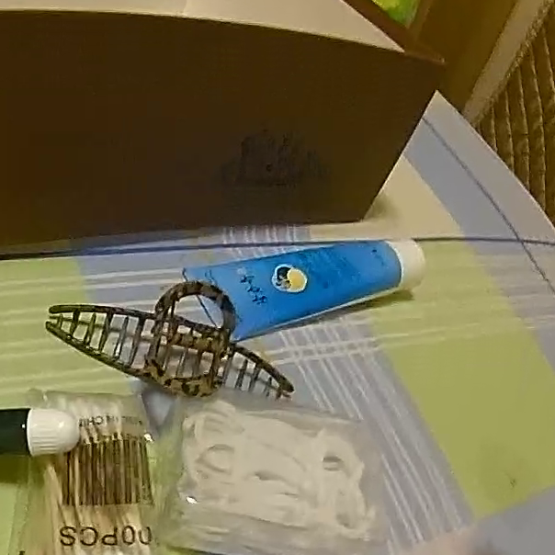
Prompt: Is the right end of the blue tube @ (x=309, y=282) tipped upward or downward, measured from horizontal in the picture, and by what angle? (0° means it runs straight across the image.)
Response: up by 11 degrees

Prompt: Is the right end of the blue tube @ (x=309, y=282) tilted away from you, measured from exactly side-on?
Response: yes

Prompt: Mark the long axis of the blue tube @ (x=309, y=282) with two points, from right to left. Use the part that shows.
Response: (x=424, y=260) and (x=193, y=306)

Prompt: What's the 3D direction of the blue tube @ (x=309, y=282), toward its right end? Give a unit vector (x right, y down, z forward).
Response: [0.87, -0.18, 0.46]

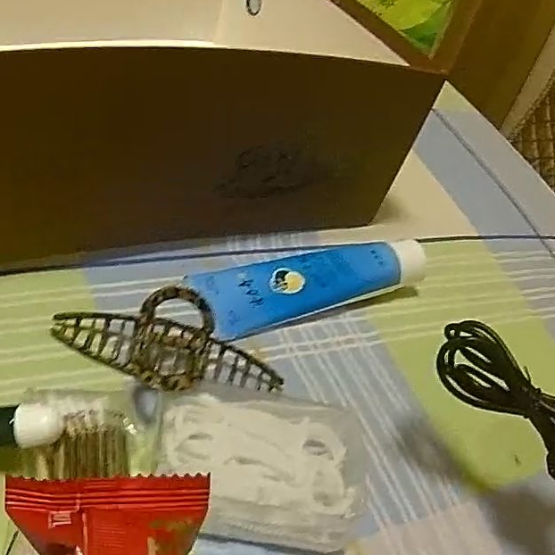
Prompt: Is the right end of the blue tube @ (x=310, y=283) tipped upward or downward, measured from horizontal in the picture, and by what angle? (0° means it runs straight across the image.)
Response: up by 16 degrees

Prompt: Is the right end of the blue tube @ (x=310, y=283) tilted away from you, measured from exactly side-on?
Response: yes

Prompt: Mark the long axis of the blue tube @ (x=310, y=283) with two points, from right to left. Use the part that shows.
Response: (x=424, y=252) and (x=195, y=316)

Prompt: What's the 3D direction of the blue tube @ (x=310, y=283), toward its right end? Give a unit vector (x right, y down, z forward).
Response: [0.89, -0.25, 0.39]

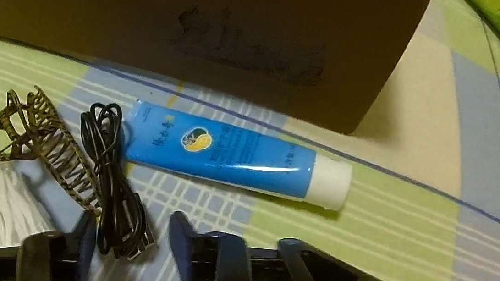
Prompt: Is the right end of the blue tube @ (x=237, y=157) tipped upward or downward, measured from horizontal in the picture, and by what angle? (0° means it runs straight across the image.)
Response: down by 15 degrees

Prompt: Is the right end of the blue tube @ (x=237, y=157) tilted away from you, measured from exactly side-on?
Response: no

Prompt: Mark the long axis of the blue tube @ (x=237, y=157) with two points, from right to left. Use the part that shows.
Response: (x=348, y=187) and (x=125, y=127)

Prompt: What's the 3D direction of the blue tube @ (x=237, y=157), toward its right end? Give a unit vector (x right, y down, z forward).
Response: [0.95, 0.23, -0.20]

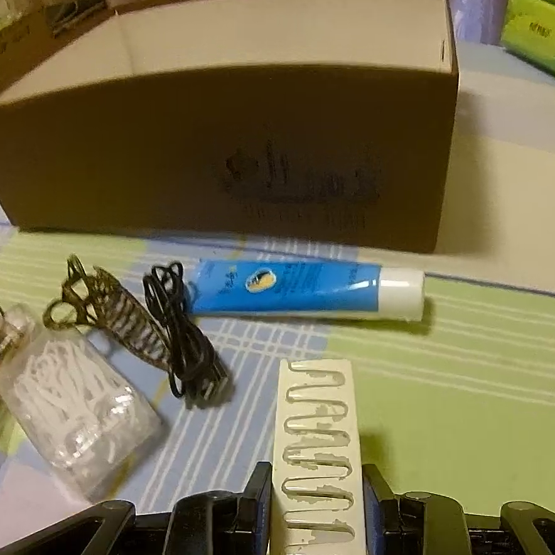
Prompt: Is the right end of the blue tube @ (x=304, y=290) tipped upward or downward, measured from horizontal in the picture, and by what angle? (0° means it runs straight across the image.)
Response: down by 2 degrees

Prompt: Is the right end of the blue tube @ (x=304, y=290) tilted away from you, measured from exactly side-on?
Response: no

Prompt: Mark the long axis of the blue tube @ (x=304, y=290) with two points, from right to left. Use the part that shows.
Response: (x=424, y=296) and (x=184, y=287)

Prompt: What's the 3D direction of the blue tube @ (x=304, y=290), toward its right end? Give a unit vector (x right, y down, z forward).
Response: [0.90, 0.02, -0.43]

